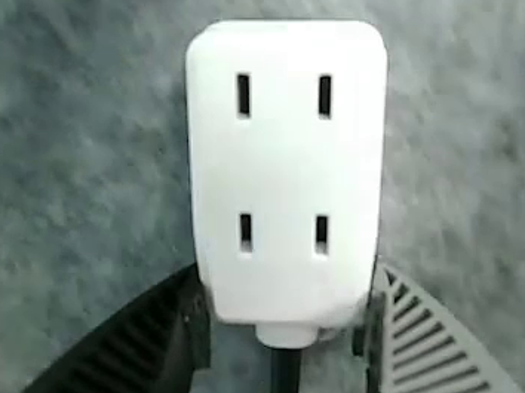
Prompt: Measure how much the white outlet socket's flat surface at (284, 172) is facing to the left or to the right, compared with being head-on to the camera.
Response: 7 degrees left.

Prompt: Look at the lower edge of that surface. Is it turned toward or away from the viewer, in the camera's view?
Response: Away.

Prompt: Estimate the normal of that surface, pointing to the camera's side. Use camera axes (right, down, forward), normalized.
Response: x=-0.14, y=0.31, z=-0.94

